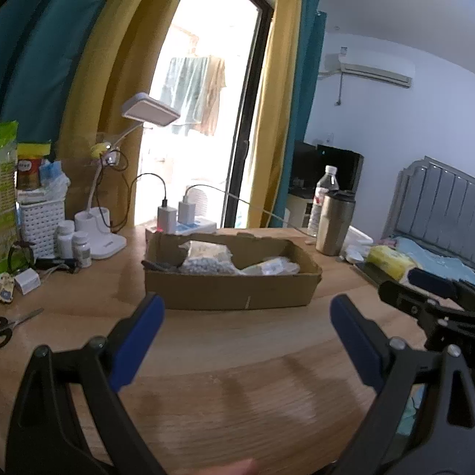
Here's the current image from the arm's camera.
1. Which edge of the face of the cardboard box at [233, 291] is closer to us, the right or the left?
Left
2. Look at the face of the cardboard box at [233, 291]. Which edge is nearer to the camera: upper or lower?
Upper
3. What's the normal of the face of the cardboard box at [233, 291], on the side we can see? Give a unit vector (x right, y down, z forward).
(0.17, 0.52, -0.83)
